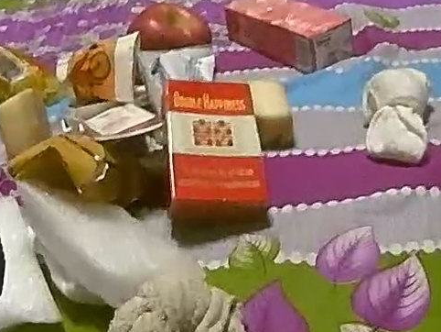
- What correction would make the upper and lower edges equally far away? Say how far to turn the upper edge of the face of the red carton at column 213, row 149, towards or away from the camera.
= Turn it 34 degrees towards the camera.
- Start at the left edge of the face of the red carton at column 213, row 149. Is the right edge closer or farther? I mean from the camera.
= Farther.
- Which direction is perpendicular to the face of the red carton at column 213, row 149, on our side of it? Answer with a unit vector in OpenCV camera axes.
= x=0.20, y=-0.53, z=-0.82
